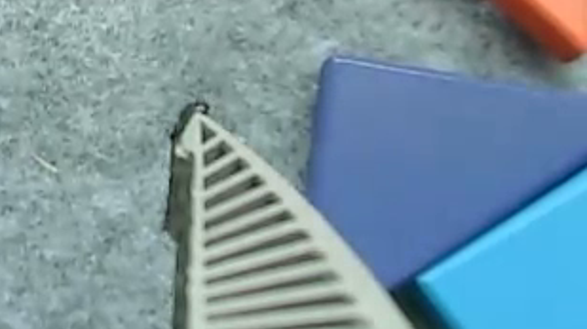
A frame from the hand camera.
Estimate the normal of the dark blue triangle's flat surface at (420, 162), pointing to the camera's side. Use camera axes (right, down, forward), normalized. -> x=0.14, y=-0.10, z=-0.99
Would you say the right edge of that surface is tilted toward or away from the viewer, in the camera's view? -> Away
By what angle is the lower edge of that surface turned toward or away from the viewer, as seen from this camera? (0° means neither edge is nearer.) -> 7 degrees toward
